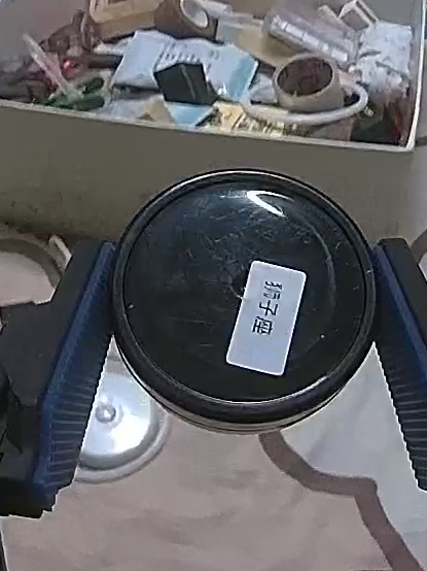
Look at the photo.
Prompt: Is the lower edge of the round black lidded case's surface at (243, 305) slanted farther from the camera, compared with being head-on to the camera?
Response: no

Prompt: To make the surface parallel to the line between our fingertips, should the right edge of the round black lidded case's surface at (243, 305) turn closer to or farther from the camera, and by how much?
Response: turn it 1° closer to the camera

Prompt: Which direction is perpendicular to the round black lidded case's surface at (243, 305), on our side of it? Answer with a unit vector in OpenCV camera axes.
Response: x=-0.02, y=-0.35, z=-0.94

